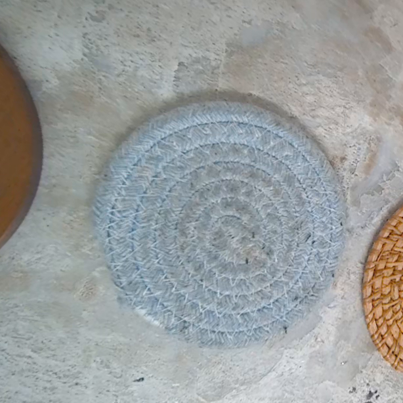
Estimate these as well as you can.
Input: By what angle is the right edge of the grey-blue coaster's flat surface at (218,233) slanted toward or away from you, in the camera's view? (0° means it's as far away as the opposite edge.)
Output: 0 degrees
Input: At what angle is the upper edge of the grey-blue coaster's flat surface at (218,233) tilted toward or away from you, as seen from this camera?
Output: 11 degrees toward
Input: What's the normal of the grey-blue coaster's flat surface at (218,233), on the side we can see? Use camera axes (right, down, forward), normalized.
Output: (-0.03, 0.13, -0.99)
